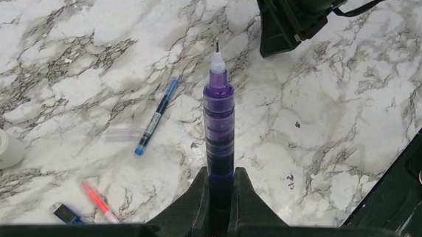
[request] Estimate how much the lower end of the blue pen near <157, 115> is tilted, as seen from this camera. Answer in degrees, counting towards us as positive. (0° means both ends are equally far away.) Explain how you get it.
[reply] Ends: lower <137, 154>; upper <177, 77>
Axis, upper to lower (right, down, forward): x=-0.37, y=0.83, z=-0.41
Result: 21
